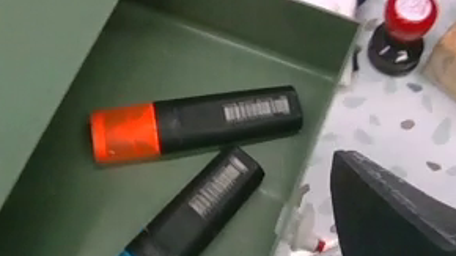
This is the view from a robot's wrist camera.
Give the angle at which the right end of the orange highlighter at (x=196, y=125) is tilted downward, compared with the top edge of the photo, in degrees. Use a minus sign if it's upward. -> -9
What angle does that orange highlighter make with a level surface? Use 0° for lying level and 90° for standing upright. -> 7 deg
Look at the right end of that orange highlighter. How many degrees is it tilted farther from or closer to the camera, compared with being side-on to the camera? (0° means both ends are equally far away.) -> 4 deg farther from the camera
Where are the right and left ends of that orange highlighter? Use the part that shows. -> (x=301, y=108) and (x=92, y=141)
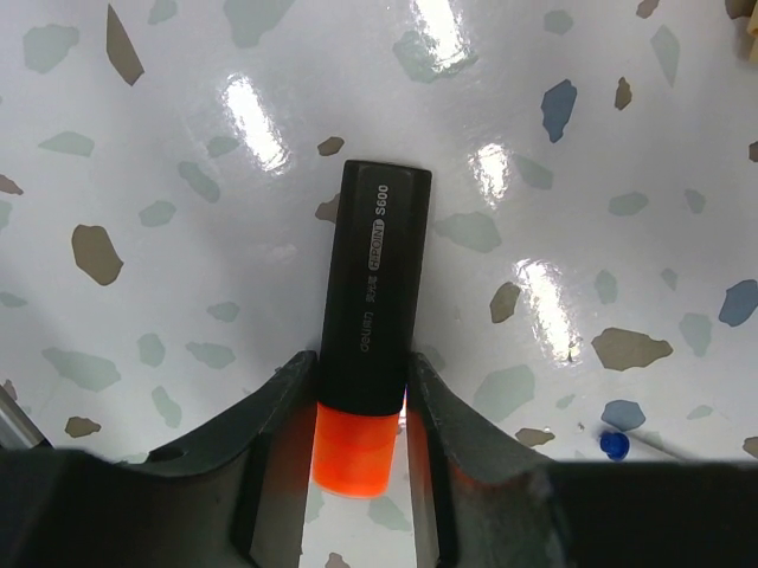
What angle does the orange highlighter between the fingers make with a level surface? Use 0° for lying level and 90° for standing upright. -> 8 deg
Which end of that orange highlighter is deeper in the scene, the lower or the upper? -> The lower end
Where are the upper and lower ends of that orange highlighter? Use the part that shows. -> (x=387, y=164) and (x=346, y=496)
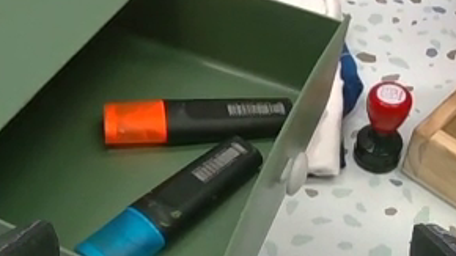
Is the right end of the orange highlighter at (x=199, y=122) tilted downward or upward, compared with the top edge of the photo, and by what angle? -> 3 deg upward
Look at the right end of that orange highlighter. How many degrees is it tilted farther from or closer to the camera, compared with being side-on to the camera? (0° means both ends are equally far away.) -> 8 deg farther from the camera
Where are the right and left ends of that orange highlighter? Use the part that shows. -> (x=292, y=117) and (x=103, y=127)
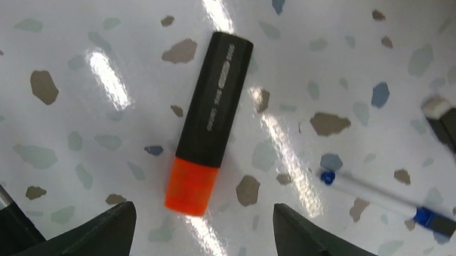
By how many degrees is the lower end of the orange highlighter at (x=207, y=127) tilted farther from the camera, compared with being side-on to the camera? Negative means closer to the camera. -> 4
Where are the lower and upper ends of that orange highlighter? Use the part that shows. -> (x=184, y=213) and (x=232, y=35)
